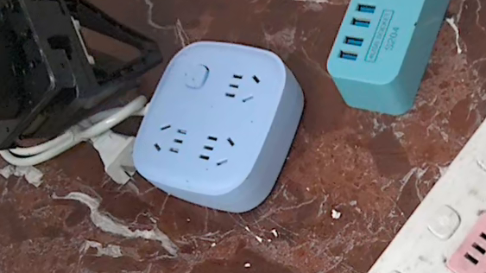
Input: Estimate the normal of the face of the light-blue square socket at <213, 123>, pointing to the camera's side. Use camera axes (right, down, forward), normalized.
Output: x=-0.49, y=-0.47, z=-0.73
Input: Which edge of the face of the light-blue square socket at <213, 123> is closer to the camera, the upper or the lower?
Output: The lower edge.
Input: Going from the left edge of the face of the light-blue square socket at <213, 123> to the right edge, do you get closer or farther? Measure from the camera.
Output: Closer.
